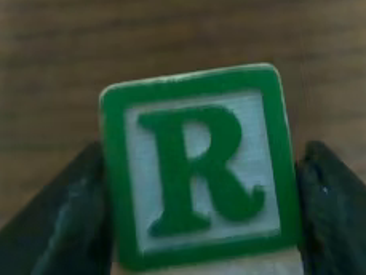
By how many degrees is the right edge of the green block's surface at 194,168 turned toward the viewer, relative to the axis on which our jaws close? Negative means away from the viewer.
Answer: -3
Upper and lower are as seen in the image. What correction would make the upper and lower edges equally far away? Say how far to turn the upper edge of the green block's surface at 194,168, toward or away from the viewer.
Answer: Turn it away from the viewer by 6 degrees
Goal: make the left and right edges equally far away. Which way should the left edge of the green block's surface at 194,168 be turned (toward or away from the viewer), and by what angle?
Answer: Turn it away from the viewer by 2 degrees
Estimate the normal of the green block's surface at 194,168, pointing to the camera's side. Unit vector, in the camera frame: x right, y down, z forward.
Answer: [0.02, 0.05, -1.00]
